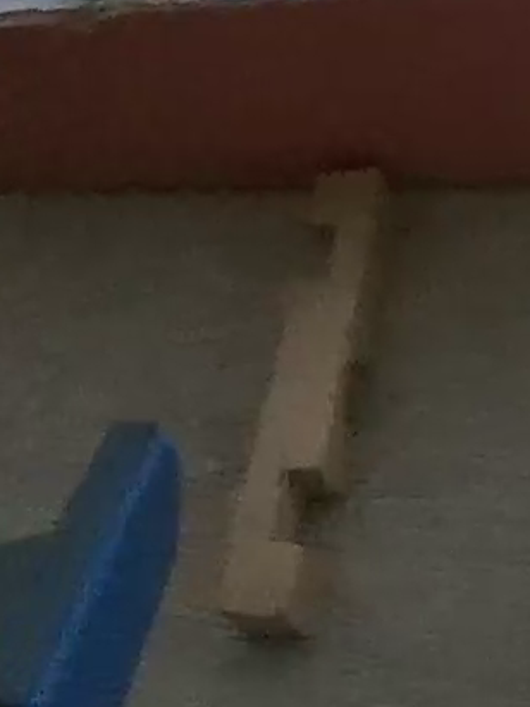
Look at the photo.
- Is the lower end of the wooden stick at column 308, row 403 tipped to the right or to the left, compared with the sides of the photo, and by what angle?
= left by 15 degrees
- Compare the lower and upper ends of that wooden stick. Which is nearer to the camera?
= lower
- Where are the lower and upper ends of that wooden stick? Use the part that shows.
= column 248, row 635 and column 369, row 171
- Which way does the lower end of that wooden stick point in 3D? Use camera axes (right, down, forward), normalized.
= (-0.26, 0.88, -0.40)
